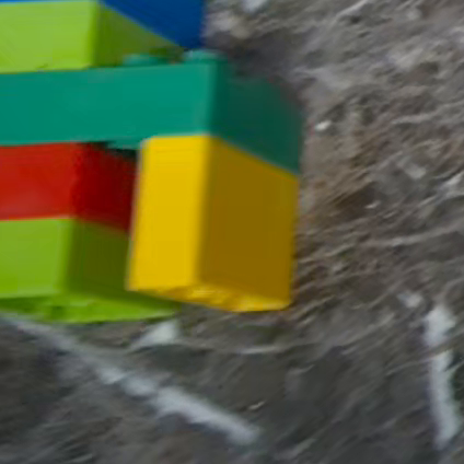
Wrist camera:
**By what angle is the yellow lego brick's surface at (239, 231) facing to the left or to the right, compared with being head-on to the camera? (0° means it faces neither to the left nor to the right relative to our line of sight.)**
to the right by 51 degrees

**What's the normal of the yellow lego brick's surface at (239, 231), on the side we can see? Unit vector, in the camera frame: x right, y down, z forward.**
x=0.77, y=-0.08, z=-0.63

